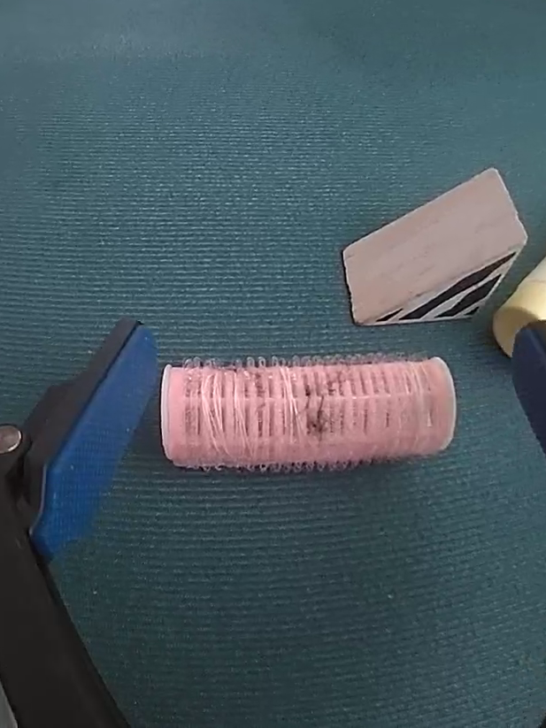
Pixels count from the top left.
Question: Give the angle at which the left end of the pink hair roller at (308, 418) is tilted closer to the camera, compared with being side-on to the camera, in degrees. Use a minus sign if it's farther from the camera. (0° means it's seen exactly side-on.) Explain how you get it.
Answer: Ends: left (160, 421); right (456, 403)
Axis, right to left (right, down, forward): [-1.00, 0.04, -0.02]
Result: 5

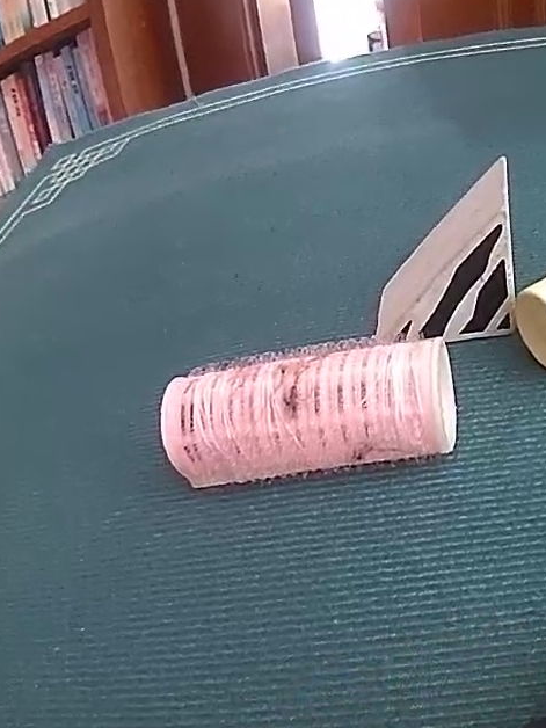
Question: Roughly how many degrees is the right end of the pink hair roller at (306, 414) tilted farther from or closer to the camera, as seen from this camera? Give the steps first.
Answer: Ends: right (454, 393); left (162, 439)
Axis, left to right (right, down, forward): [0.92, -0.13, -0.36]
Result: 20 deg closer.

